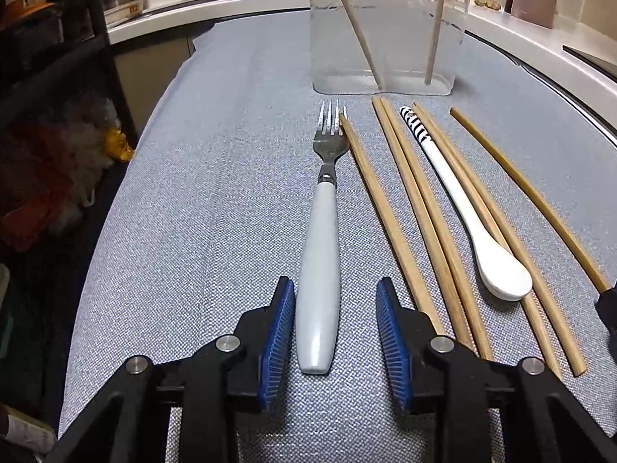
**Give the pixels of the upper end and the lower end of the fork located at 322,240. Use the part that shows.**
332,104 and 314,375

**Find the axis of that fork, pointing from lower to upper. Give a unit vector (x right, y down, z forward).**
(0.08, -0.73, 0.68)

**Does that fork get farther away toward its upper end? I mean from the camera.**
Yes

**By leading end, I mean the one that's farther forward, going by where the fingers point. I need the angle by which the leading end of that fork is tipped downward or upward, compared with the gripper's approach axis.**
27° up

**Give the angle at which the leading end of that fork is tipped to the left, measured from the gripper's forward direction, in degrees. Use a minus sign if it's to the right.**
-2

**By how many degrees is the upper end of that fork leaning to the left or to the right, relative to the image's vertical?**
4° right

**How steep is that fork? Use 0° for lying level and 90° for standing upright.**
2°

